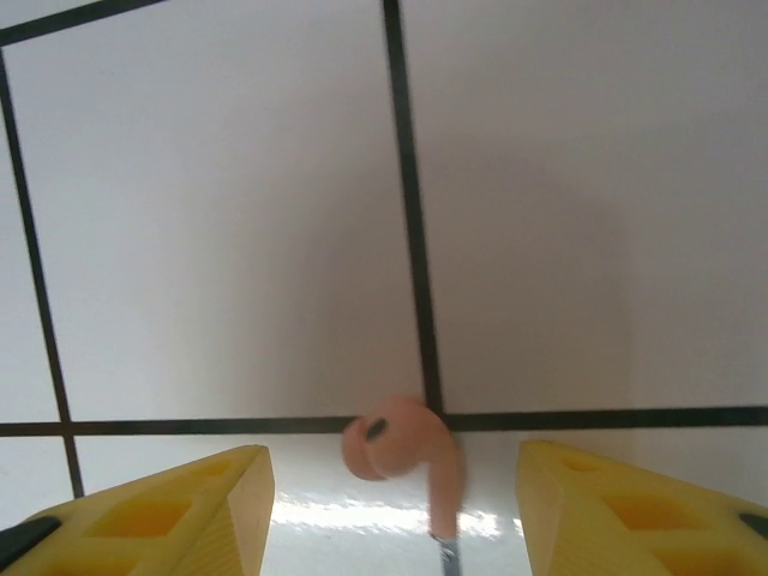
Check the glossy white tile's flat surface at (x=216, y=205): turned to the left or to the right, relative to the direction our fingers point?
Left

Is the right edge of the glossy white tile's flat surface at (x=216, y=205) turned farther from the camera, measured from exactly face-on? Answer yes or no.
No

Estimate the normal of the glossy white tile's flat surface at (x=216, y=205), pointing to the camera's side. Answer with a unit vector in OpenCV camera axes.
(-0.24, 0.11, -0.96)

